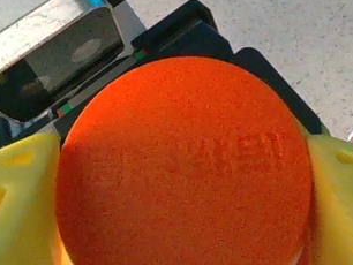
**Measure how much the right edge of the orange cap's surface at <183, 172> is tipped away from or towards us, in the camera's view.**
1 deg towards us

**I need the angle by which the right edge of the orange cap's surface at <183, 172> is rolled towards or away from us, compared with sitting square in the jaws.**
0 deg

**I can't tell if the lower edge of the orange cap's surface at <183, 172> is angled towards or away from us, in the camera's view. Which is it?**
Towards us

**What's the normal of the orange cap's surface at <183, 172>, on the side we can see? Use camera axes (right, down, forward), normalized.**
[-0.02, -0.31, -0.95]

